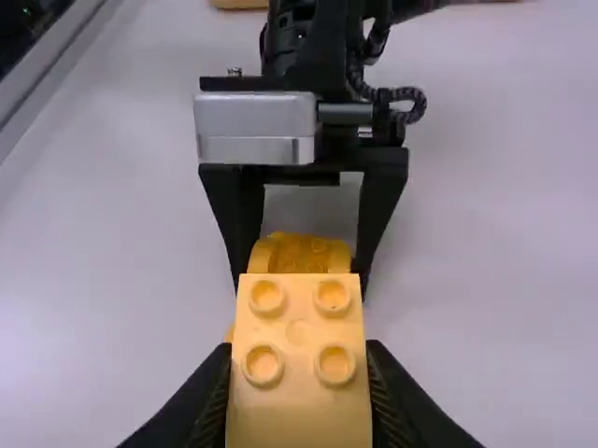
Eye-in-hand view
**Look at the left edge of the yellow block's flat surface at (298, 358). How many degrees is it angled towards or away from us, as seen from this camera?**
Away from us by 1°

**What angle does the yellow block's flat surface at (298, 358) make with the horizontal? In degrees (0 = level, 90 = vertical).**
4°

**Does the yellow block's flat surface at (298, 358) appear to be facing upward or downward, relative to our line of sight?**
Upward

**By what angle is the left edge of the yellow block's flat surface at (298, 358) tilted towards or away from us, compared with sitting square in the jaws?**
0°

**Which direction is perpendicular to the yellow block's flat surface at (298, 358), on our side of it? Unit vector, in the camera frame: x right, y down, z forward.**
(-0.02, -0.53, -0.85)

